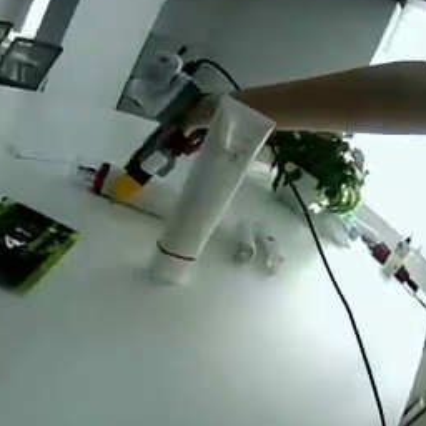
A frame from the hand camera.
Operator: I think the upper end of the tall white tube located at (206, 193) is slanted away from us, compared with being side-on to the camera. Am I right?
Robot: No
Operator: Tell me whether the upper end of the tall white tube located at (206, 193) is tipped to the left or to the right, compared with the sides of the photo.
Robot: Right
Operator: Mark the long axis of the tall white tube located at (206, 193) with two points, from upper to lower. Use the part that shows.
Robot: (250, 107) and (160, 281)
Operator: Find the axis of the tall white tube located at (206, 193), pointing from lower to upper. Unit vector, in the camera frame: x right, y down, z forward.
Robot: x=0.46, y=-0.85, z=-0.26
